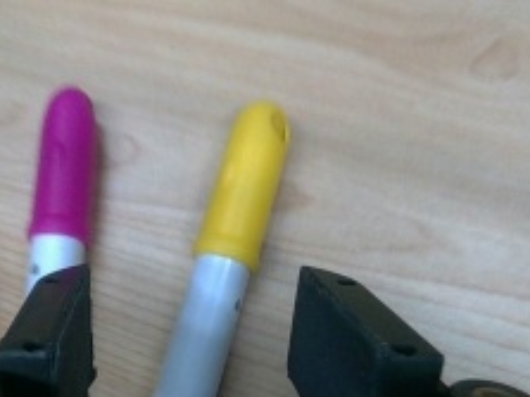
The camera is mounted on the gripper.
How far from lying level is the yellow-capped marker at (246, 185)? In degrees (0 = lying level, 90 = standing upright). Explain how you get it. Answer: Ends: upper (270, 103); lower (222, 261)
Axis, lower to upper (right, down, forward): x=0.23, y=-0.85, z=0.47
Up: x=0.07, y=-0.42, z=-0.91
Result: 3°.
